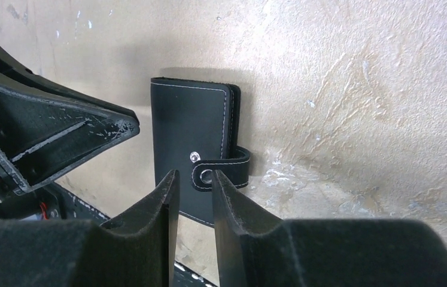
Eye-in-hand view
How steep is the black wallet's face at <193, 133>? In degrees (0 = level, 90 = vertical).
1 degree.

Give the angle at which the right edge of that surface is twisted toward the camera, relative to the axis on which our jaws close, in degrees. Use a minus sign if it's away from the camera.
40

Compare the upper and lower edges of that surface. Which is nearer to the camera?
Upper.

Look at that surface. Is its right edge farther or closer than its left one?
Closer.

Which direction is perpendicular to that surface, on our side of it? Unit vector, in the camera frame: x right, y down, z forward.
x=-0.57, y=0.24, z=-0.79

